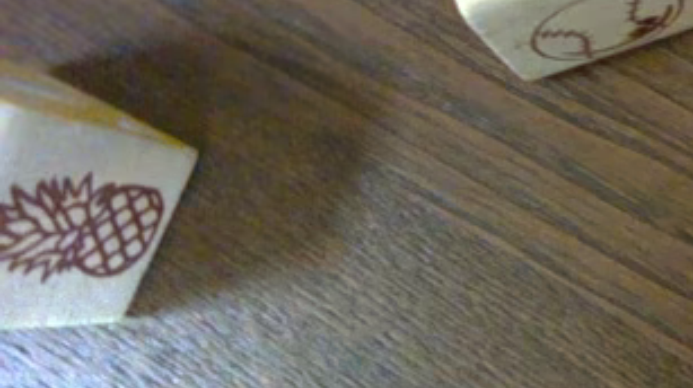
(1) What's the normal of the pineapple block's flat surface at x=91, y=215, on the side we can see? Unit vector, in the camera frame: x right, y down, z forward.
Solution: x=0.76, y=0.44, z=-0.48
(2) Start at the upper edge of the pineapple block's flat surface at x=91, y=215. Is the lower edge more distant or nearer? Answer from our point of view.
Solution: More distant.
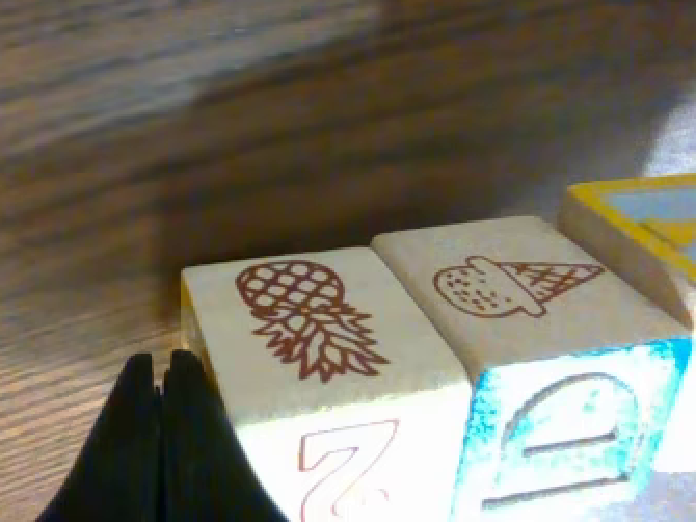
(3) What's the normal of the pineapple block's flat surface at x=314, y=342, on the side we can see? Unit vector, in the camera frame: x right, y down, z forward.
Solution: x=0.11, y=-0.77, z=-0.63
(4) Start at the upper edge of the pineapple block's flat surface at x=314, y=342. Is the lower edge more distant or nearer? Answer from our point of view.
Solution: Nearer.
